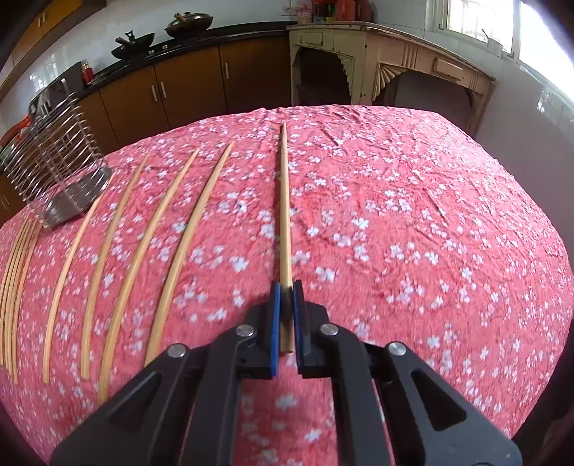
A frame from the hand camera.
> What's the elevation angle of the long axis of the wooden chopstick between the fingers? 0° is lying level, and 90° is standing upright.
0°
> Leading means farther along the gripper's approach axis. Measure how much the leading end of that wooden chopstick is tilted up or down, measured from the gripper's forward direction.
37° up
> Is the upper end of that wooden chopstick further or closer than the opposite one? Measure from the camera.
further
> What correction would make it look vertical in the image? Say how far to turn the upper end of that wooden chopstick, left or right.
turn it 1° right
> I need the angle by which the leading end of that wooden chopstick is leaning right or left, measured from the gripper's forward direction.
1° left
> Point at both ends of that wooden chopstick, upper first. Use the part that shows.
283,123 and 287,352
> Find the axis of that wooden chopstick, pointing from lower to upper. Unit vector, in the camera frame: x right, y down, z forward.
(-0.02, -0.78, 0.62)
